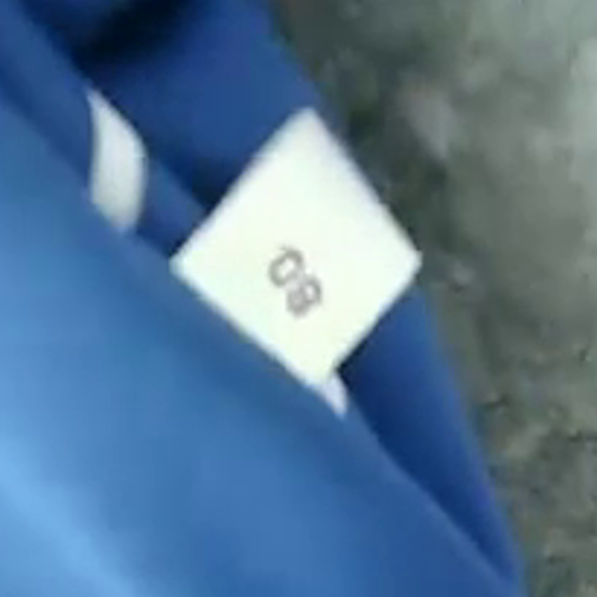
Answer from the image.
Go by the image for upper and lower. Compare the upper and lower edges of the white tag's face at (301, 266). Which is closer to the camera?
the upper edge
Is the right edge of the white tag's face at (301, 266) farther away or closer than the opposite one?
farther away
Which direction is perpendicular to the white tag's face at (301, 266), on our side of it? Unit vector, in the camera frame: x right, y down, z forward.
(0.17, 0.18, -0.97)
